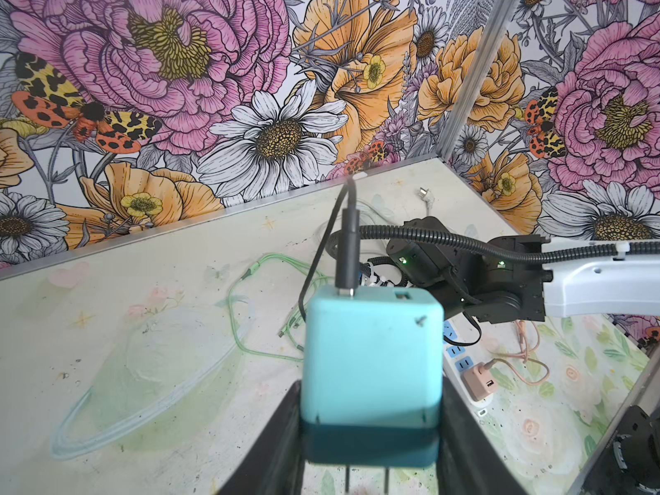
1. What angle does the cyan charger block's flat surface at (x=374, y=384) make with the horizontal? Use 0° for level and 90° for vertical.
43°.
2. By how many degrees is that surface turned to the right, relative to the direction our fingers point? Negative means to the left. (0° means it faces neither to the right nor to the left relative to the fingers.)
-2
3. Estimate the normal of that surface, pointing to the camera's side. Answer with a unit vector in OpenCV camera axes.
(-0.16, 0.04, -0.99)
